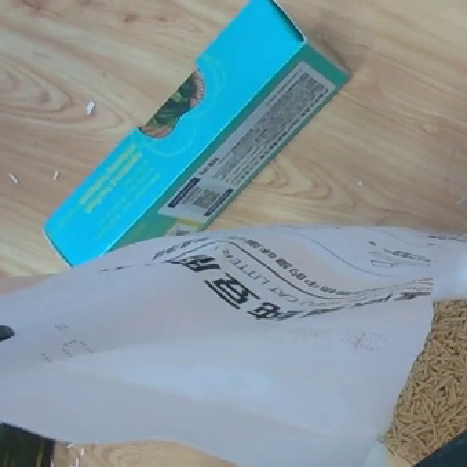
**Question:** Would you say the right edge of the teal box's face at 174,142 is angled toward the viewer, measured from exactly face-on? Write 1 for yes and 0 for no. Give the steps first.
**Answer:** Normal (right, down, forward): [-0.60, -0.12, -0.79]
Result: 1

